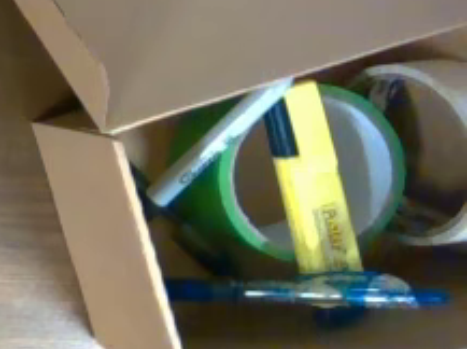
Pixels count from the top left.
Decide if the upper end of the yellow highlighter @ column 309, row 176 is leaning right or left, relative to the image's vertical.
Left

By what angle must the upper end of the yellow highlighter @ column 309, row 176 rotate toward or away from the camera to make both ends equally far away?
Turn it away from the camera by 19°

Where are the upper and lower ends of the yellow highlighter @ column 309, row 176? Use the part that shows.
column 287, row 85 and column 333, row 271

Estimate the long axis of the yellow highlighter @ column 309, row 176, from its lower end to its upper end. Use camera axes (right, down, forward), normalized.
(-0.19, -0.93, -0.31)

